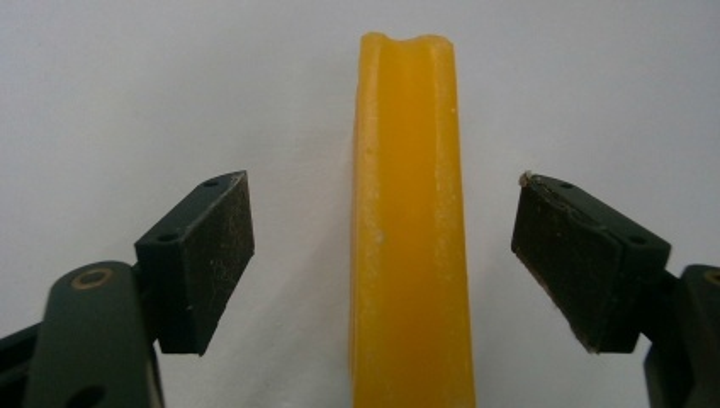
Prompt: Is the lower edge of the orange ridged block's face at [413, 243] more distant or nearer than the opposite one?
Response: nearer

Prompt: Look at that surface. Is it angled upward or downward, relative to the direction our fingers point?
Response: up

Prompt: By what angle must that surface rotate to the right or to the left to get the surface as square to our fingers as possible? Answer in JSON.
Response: {"turn": "left", "degrees": 2}

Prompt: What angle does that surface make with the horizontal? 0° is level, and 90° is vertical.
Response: 2 degrees

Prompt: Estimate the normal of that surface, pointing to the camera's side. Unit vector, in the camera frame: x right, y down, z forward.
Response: x=0.03, y=-0.27, z=-0.96

